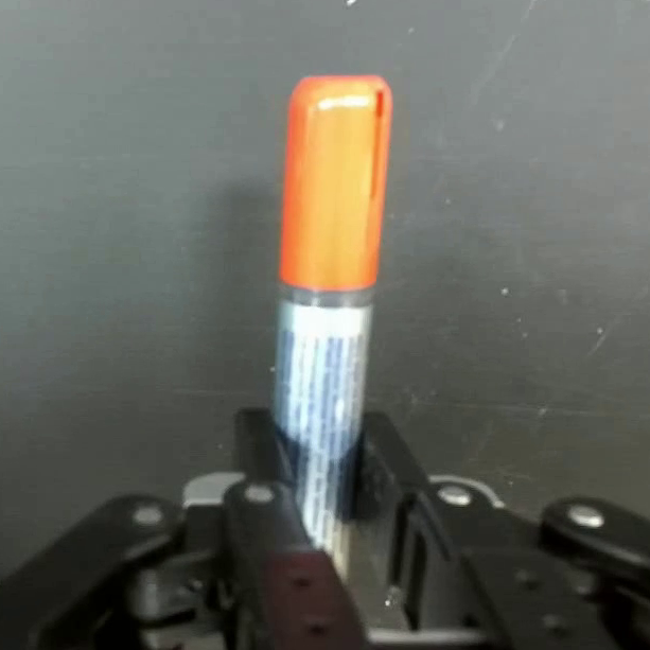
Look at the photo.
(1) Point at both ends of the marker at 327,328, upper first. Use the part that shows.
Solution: 341,76 and 315,570
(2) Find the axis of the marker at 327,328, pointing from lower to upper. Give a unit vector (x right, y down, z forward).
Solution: x=0.04, y=-0.97, z=-0.25
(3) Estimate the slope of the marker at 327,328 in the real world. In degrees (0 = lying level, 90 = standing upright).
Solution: 3°
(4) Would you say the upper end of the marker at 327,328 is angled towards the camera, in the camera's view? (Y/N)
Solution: Y
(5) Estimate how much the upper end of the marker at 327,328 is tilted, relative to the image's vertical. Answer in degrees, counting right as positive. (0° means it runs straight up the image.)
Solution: 3
